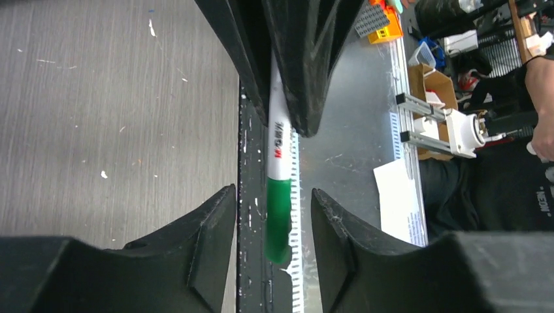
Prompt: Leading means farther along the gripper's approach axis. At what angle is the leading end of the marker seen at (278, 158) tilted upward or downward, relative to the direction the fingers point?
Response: 57° upward

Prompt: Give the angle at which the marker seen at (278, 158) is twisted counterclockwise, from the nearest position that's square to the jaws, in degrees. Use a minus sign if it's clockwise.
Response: 0

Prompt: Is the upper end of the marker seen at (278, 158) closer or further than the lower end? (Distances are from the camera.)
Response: closer

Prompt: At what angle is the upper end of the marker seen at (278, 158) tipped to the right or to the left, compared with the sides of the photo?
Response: 0°

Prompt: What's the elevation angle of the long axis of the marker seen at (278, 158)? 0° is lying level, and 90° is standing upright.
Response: 24°

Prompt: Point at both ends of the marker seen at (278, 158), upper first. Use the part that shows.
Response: (278, 53) and (278, 263)

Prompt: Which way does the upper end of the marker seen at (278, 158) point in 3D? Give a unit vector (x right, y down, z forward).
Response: (0.00, -0.96, -0.29)

